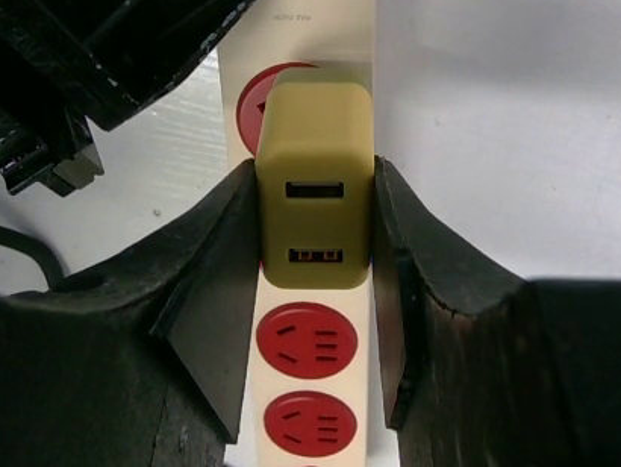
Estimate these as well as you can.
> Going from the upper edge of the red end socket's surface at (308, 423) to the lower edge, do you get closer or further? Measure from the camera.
Further
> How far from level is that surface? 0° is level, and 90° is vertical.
2°
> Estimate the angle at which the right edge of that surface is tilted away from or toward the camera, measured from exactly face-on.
Toward by 8°
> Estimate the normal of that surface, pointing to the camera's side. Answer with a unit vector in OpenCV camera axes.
x=-0.09, y=0.58, z=-0.81
